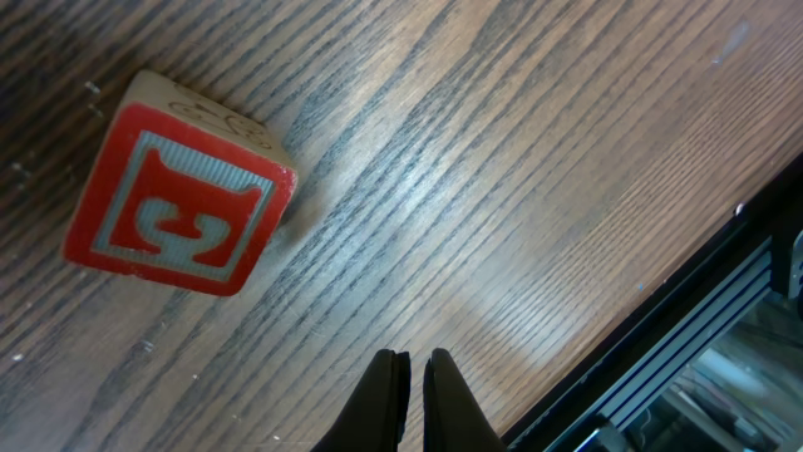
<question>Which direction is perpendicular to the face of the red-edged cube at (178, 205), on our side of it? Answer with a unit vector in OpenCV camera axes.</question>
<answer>[0.42, 0.45, -0.79]</answer>
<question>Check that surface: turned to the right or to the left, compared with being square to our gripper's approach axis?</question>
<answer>Right.</answer>
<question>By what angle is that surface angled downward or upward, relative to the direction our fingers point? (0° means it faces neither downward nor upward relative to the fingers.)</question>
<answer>Down by 3 degrees.</answer>
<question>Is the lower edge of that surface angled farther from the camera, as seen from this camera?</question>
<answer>Yes.</answer>
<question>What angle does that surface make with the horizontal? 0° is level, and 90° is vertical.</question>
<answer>0 degrees.</answer>
